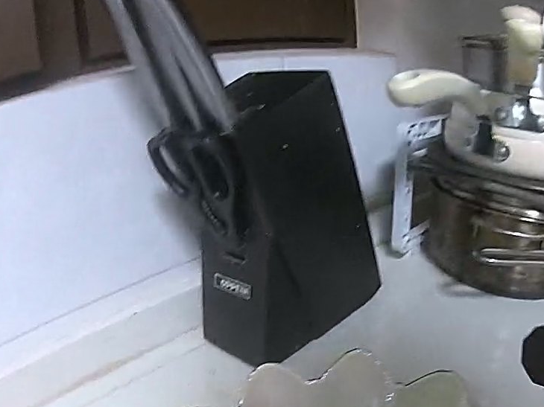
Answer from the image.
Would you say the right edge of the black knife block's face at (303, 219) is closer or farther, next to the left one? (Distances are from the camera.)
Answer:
farther
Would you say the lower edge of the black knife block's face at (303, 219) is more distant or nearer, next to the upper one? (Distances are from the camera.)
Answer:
more distant
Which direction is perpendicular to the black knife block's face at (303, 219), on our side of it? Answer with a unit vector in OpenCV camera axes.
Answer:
[0.70, 0.20, -0.69]
